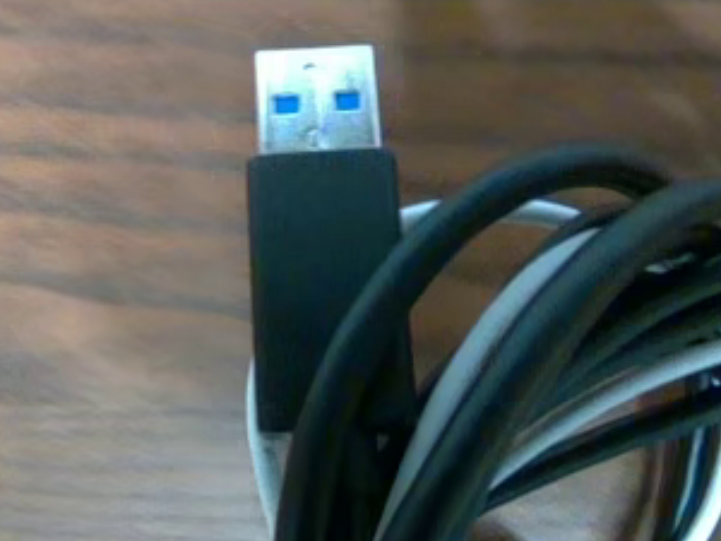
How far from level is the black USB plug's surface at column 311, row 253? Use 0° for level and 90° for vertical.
12 deg

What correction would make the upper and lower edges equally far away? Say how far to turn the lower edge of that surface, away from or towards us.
Turn it away from us by 16 deg

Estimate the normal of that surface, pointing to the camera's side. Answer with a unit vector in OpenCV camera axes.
[0.02, -0.26, -0.97]

